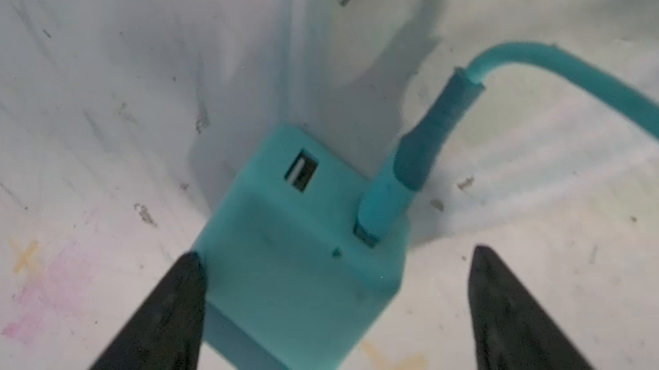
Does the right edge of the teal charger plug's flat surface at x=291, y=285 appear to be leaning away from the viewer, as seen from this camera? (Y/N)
N

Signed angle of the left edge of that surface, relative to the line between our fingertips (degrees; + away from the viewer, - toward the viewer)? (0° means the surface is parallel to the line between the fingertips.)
11

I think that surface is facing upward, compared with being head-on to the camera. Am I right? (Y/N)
N

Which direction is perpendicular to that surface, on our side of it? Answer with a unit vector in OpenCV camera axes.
x=-0.19, y=0.43, z=-0.89

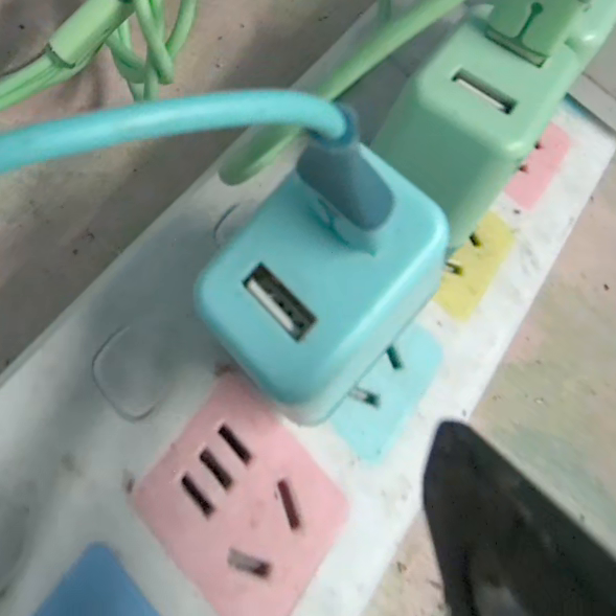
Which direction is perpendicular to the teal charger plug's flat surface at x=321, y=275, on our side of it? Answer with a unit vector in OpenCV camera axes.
x=0.04, y=-0.24, z=-0.97

